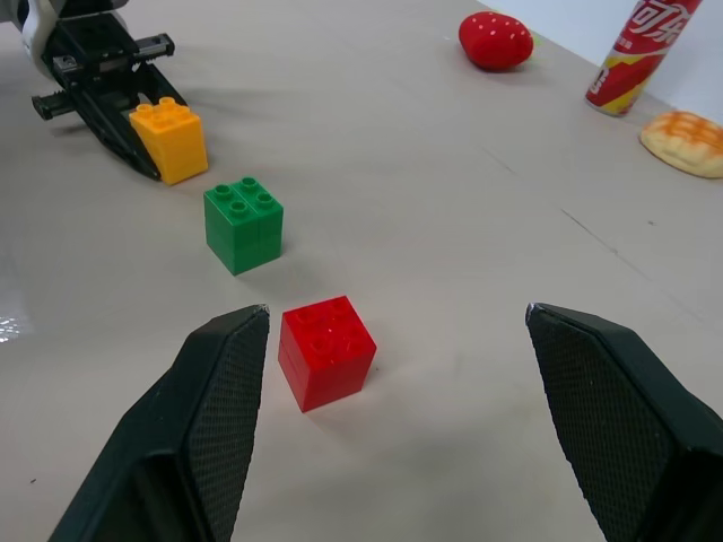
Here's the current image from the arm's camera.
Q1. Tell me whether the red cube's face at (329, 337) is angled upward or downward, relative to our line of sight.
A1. Upward

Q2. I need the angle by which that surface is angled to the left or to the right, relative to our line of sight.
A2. 6 degrees to the right

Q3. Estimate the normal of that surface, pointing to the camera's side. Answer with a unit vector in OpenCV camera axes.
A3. (0.14, -0.67, -0.73)

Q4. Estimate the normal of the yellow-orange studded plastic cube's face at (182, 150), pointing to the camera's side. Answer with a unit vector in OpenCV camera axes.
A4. (0.71, 0.58, -0.40)

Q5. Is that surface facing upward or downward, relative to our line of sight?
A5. Downward

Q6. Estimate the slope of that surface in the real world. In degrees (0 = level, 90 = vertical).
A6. 89 degrees

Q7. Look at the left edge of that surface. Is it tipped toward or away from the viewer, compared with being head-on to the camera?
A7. Toward the viewer

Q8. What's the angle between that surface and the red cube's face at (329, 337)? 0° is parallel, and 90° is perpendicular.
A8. 90 degrees

